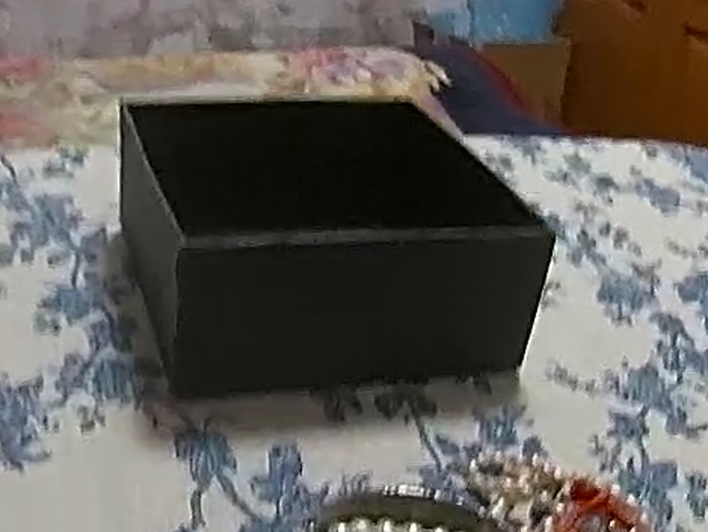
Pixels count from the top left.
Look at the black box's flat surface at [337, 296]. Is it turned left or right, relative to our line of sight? right
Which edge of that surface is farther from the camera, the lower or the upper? lower
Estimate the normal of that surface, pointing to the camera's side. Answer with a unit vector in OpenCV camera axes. [0.33, 0.51, -0.80]
